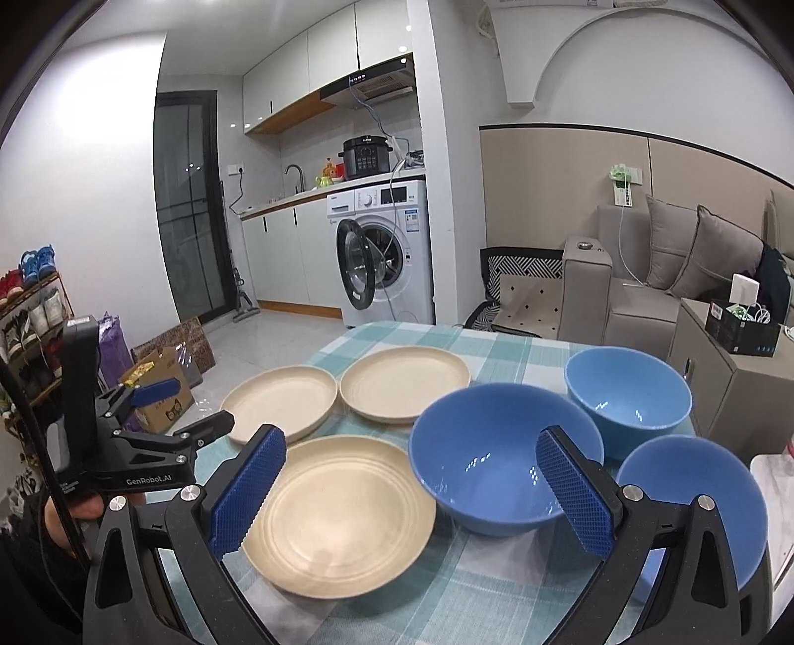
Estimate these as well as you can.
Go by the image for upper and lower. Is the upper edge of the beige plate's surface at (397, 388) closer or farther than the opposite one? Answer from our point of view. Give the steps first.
Normal (right, down, forward): (-0.09, -0.89, -0.44)
Result: Farther.
